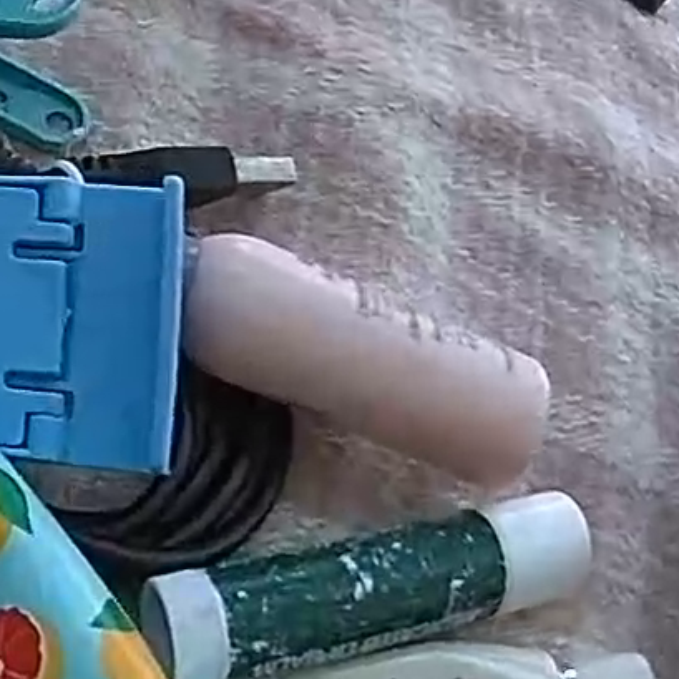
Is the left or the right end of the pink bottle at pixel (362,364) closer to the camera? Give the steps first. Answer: Ends: right (538,444); left (179,294)
Axis, left to right (right, down, forward): (0.92, 0.33, 0.24)
Result: The left end
